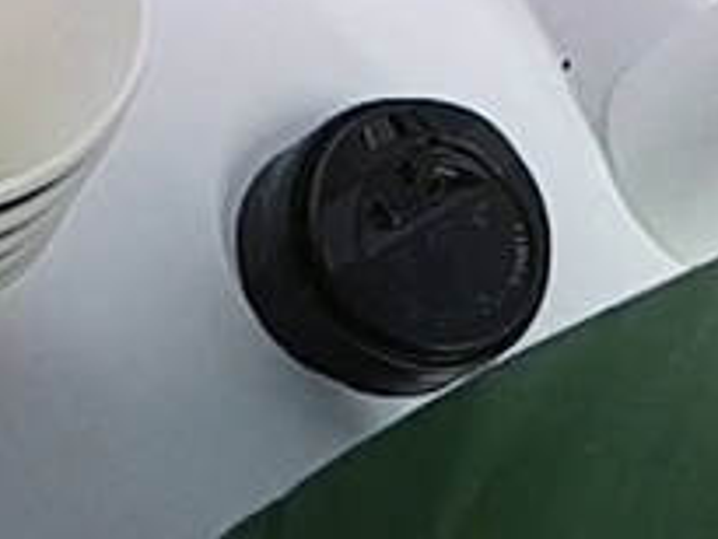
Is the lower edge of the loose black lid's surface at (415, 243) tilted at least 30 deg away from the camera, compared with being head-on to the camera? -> No
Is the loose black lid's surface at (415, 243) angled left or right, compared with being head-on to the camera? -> Right
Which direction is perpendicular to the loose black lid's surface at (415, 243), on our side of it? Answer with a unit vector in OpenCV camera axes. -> x=0.44, y=-0.26, z=-0.86
